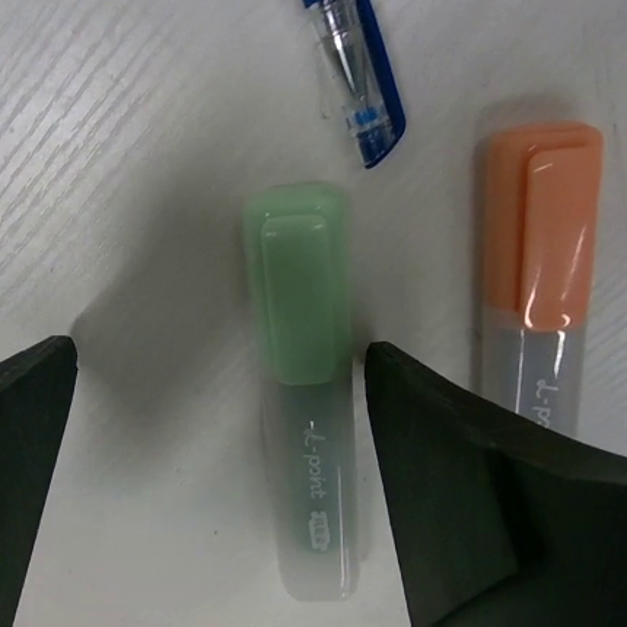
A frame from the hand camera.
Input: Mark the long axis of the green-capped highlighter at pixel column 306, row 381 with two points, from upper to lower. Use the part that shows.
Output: column 294, row 185 and column 318, row 599
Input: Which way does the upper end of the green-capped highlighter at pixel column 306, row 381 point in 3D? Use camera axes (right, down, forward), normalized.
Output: x=-0.04, y=-0.89, z=-0.46
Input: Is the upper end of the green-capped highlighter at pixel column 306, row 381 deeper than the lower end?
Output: No.
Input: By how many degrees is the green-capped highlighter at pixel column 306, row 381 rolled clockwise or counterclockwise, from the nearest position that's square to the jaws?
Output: 6 degrees counterclockwise.
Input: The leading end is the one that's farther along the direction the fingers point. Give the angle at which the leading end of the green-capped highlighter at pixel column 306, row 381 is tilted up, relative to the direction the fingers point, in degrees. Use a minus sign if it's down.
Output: 64
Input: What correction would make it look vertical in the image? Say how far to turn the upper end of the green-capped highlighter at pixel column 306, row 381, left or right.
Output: Turn it 3 degrees right.
